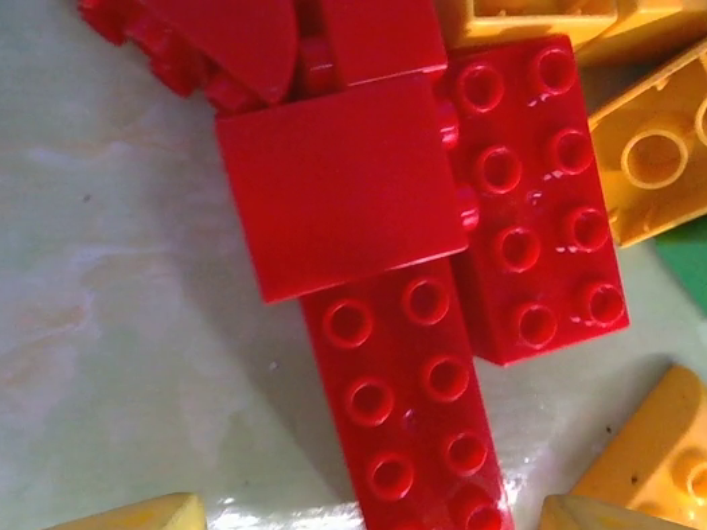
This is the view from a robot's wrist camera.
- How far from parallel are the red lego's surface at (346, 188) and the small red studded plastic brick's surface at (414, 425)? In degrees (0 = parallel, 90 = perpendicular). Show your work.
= Normal (right, down, forward): [0.11, -0.02, -0.99]
Other normal: [0.11, 0.00, -0.99]
Result: 1 degree
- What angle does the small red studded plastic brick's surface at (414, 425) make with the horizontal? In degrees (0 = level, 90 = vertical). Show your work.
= Normal (right, down, forward): [0.11, 0.00, -0.99]
Up: [0.13, -0.02, -0.99]
Result: 2 degrees
